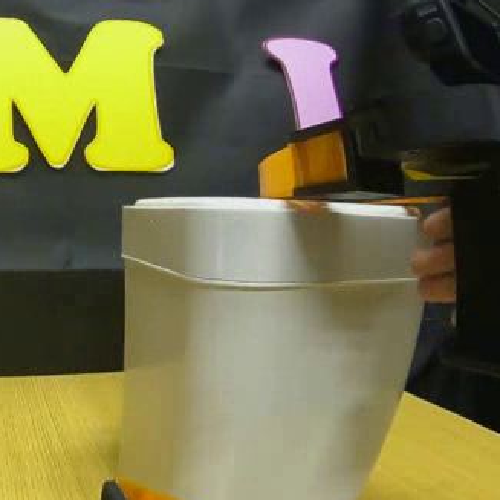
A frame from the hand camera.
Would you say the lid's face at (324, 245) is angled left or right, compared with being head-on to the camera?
right
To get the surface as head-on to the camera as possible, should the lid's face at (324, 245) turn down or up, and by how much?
turn it up by 6°
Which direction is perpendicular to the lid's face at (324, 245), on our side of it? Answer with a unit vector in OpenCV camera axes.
x=0.47, y=0.09, z=-0.88
